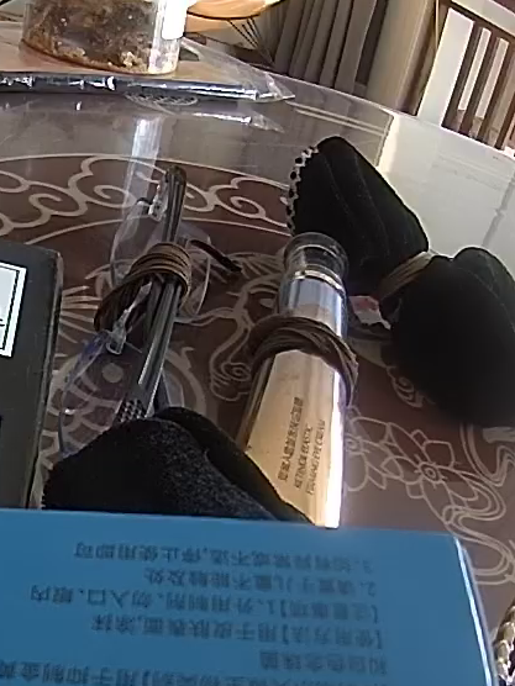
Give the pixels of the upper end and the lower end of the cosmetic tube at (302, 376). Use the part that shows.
(309, 231) and (285, 520)
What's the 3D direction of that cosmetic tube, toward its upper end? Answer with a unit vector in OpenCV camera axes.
[0.11, -0.66, 0.75]
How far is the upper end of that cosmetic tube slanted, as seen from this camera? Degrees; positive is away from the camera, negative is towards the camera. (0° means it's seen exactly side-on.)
49
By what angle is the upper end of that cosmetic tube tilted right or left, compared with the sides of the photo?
right by 5 degrees
